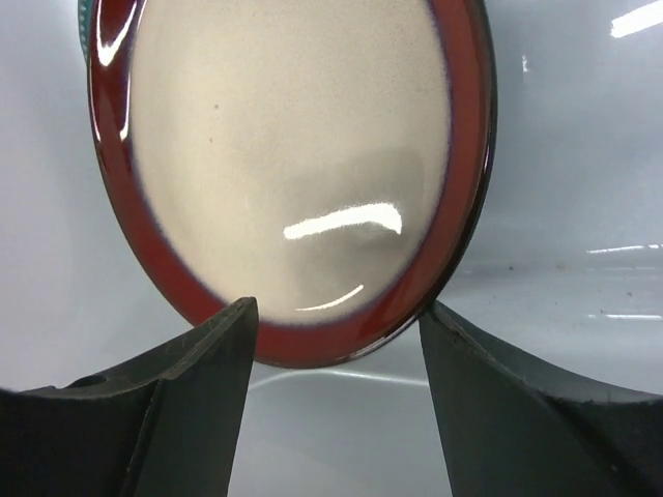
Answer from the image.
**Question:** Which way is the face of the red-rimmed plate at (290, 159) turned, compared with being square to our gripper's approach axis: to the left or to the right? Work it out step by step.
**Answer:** Normal (right, down, forward): [-0.50, 0.19, -0.85]
Fingers: [0.01, -0.76, 0.65]
Result: Left.

